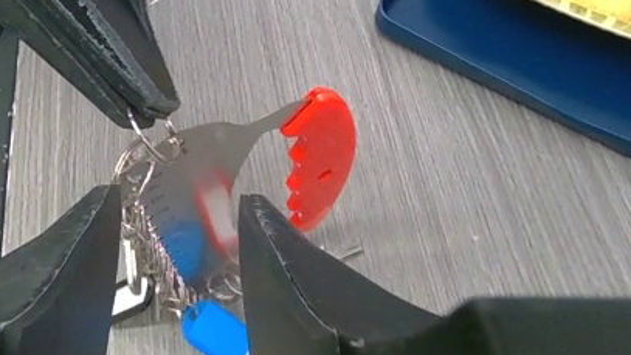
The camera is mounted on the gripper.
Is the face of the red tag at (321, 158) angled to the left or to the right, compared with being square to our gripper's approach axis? Right
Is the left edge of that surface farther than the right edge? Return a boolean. False
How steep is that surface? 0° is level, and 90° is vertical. 82 deg
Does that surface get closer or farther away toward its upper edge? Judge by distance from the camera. Closer
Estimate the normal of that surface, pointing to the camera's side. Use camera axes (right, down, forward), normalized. x=0.48, y=0.74, z=-0.46
